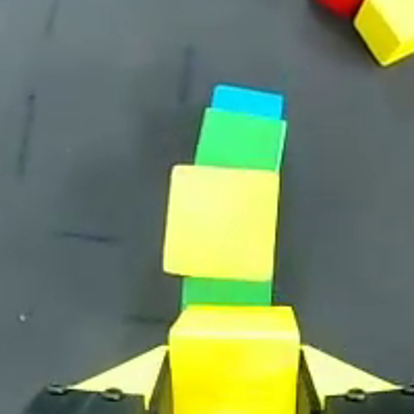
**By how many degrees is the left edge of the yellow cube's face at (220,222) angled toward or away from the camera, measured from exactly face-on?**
2 deg away from the camera.

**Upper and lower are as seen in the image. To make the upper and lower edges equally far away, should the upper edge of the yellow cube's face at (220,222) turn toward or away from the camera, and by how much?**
Turn it 3 deg toward the camera.

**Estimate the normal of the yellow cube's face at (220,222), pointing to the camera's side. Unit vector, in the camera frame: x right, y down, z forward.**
x=-0.06, y=-0.09, z=-0.99

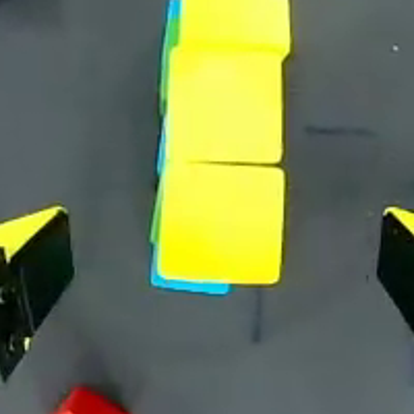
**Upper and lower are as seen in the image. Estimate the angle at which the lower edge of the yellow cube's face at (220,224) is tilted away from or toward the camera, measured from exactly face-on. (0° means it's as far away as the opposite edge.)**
4 deg away from the camera.

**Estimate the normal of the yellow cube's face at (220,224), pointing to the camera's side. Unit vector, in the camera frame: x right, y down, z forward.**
x=0.06, y=0.03, z=-1.00

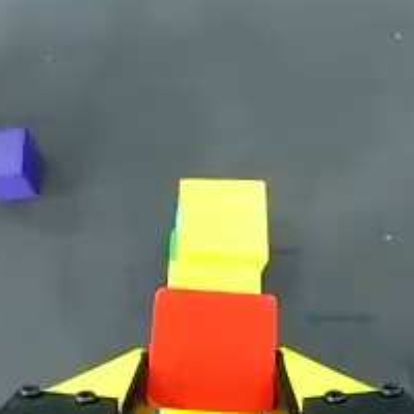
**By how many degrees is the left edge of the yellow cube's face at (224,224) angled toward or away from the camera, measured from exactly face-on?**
3 deg toward the camera.

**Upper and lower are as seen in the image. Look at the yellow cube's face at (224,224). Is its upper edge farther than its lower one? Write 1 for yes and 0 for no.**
1

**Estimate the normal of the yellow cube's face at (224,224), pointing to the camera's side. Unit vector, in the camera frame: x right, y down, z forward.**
x=0.01, y=-0.39, z=-0.92

